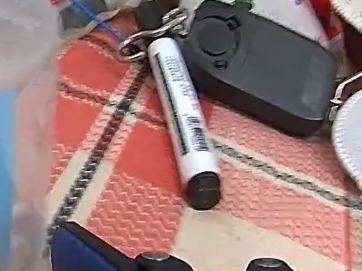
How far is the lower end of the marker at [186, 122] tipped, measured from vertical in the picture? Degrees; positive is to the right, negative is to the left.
15
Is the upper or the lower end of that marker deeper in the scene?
the upper end
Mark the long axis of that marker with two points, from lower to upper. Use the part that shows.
[207, 209] and [160, 37]
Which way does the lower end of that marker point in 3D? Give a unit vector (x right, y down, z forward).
(0.19, 0.71, -0.67)
